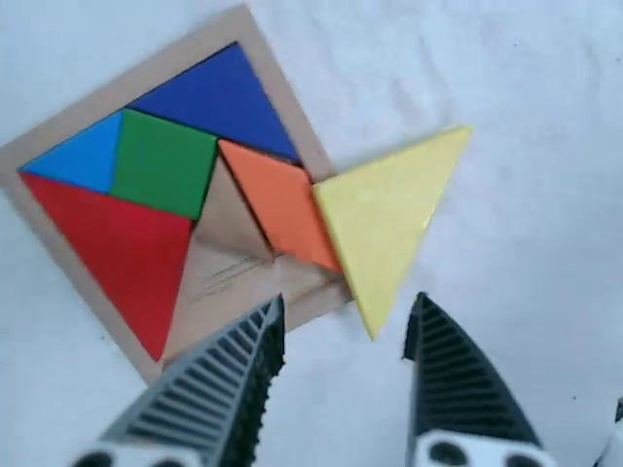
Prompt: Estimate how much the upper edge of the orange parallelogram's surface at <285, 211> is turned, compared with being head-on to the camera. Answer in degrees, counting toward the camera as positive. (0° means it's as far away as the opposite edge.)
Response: 11

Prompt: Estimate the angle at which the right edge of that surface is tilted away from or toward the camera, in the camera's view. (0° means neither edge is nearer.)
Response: 3 degrees toward the camera

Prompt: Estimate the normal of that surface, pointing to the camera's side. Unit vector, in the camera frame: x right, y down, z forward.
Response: x=0.00, y=0.24, z=-0.97

